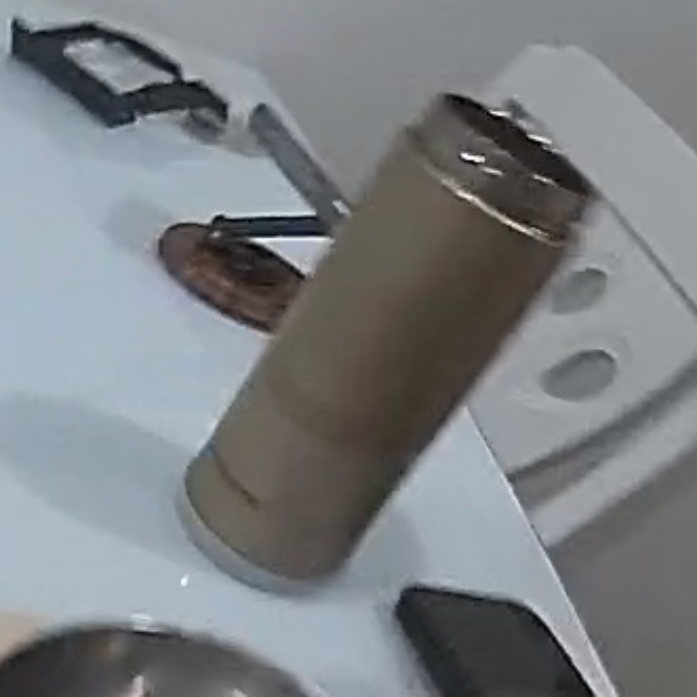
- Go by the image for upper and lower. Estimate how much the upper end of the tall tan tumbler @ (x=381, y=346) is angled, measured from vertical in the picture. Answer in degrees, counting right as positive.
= 33
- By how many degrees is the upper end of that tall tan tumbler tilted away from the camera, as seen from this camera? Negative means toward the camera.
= -22
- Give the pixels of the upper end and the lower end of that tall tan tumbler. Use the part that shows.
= (x=525, y=123) and (x=236, y=572)
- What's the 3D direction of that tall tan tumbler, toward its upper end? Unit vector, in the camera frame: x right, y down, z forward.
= (0.49, -0.79, -0.37)
